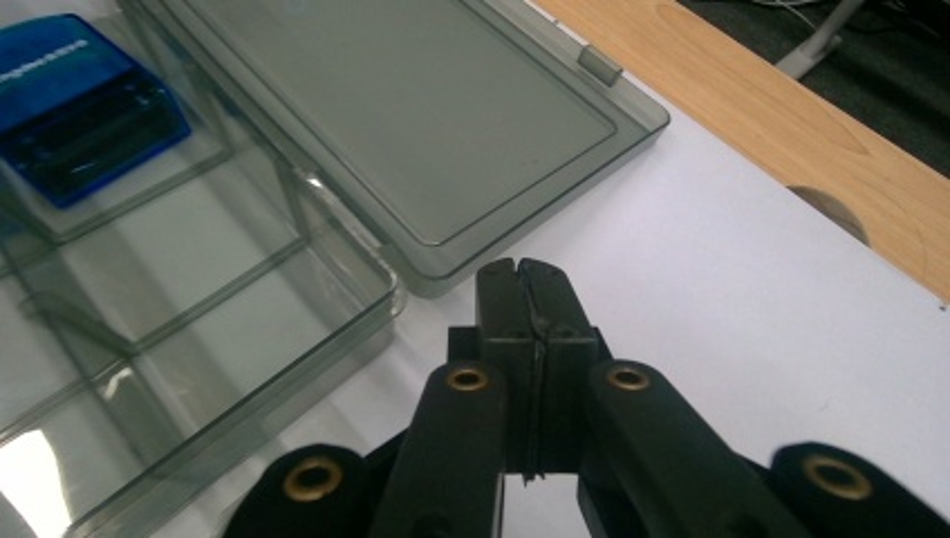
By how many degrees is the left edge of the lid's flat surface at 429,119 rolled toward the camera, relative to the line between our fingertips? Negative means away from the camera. 5
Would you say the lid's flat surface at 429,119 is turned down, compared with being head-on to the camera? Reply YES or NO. NO
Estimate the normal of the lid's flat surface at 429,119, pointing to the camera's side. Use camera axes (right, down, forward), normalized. (0.10, -0.44, -0.89)
